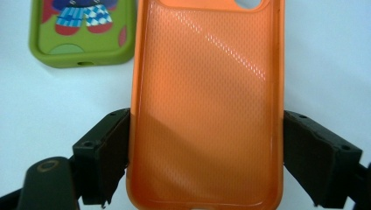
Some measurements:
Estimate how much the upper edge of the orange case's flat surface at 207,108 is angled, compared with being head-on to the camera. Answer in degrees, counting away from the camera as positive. 6
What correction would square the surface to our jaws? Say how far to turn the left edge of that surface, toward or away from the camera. Turn it toward the camera by 1 degree.
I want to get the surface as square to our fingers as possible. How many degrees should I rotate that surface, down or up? Turn it down by 25 degrees.
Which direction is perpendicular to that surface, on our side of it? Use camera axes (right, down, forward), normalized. x=0.00, y=-0.12, z=-0.99
